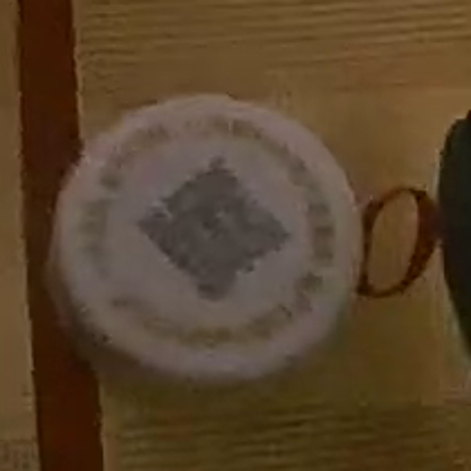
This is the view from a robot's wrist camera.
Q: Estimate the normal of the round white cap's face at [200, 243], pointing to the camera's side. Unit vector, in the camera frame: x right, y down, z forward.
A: (0.15, -0.28, -0.95)
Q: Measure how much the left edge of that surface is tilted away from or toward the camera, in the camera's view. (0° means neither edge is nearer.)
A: Toward by 8 degrees
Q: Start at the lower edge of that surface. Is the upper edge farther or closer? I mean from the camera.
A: Farther
